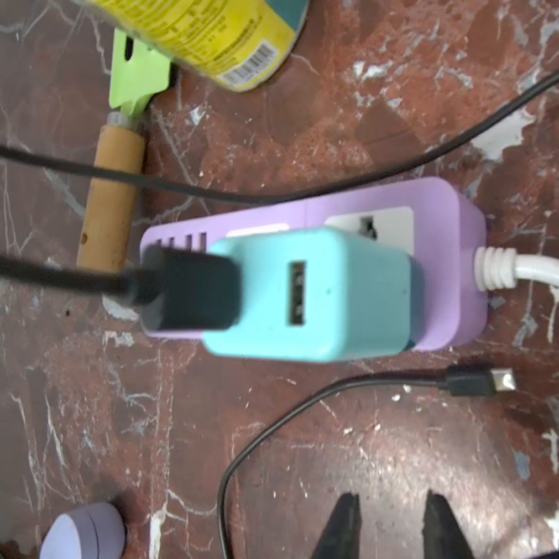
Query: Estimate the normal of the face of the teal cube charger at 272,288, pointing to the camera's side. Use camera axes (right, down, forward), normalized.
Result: x=-0.63, y=-0.09, z=-0.77
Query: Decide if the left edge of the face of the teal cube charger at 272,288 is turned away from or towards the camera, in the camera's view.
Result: away
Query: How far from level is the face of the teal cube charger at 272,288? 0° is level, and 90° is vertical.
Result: 5°
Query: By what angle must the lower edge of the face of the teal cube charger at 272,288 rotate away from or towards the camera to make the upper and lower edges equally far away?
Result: turn it 5° away from the camera
